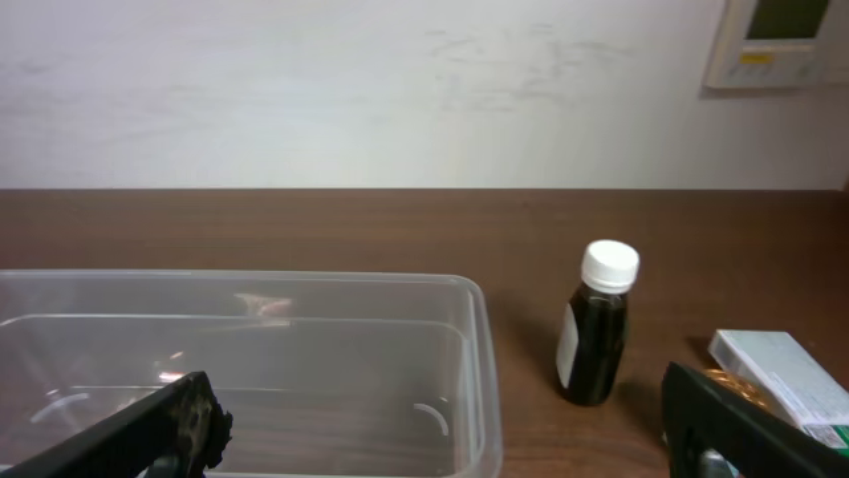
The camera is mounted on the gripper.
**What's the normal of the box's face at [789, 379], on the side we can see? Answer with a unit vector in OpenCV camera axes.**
(-0.05, -0.88, -0.48)

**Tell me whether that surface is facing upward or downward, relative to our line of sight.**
Up

